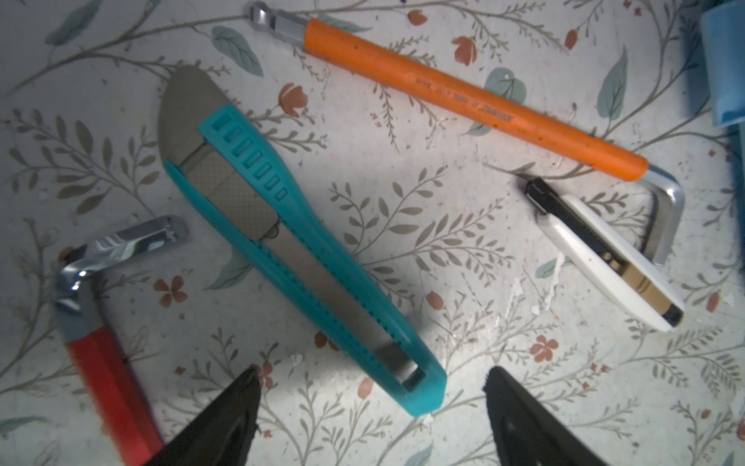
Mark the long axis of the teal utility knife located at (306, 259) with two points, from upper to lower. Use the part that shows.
(150, 87) and (440, 406)
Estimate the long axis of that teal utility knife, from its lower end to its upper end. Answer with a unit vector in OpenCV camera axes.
(-0.64, -0.74, -0.21)
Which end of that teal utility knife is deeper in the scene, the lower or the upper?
Lower.
